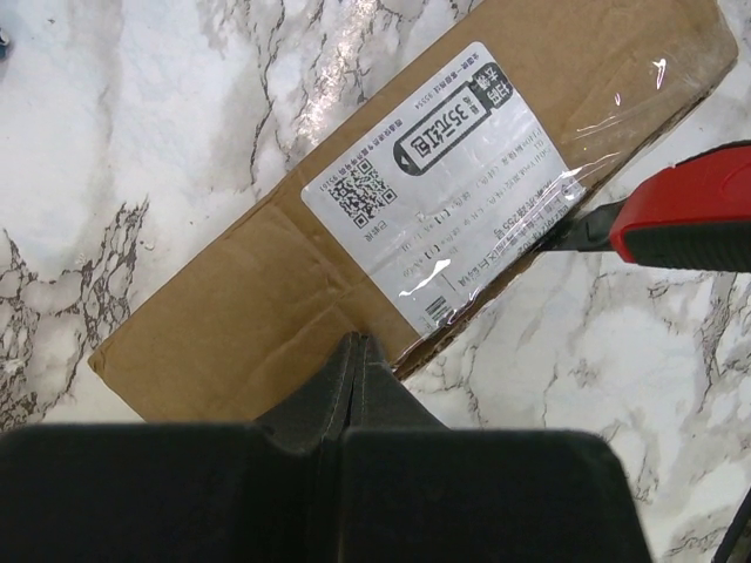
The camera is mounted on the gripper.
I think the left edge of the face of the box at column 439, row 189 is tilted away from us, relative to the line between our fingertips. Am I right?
No.
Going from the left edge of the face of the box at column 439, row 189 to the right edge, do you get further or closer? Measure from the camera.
Further.
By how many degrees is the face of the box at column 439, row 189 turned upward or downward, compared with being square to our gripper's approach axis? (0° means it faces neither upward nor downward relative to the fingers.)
Up by 44 deg.
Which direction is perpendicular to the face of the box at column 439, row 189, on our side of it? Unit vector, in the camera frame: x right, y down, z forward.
x=0.13, y=0.09, z=-0.99
